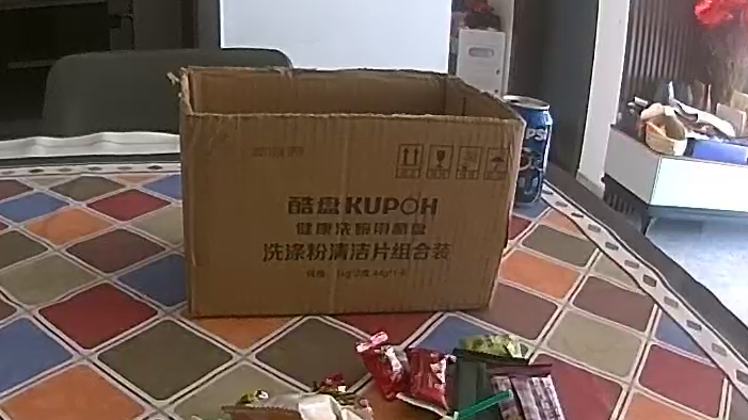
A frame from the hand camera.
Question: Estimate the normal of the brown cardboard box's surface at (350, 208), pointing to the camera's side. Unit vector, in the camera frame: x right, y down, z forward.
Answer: x=0.23, y=0.42, z=-0.88

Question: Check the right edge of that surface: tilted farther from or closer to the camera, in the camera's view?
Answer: Farther from the camera.

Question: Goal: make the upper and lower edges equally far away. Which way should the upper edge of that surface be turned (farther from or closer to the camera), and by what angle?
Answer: Turn it 25° farther from the camera.

